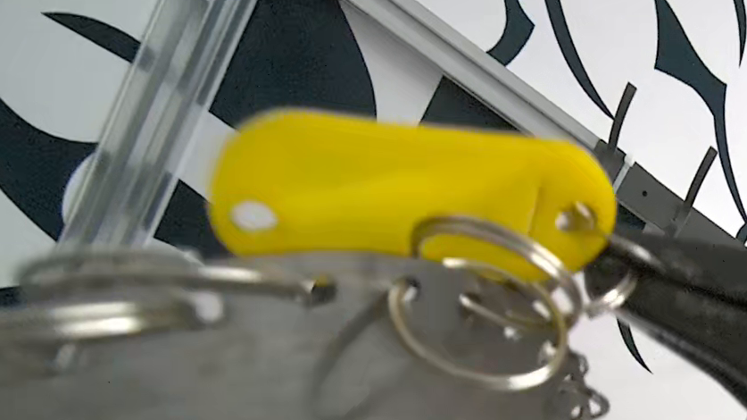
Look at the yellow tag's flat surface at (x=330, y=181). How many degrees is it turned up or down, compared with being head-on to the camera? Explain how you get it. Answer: Normal (right, down, forward): x=-0.34, y=-0.12, z=-0.93
Result: up by 9 degrees
